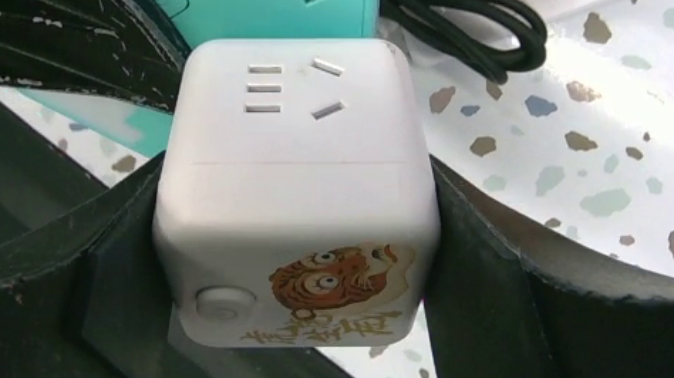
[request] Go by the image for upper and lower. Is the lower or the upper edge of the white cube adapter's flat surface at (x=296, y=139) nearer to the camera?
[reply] Lower
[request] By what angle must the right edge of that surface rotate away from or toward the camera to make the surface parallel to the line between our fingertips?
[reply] 0°
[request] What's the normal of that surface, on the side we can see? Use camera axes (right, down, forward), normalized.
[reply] (0.03, -0.61, -0.79)
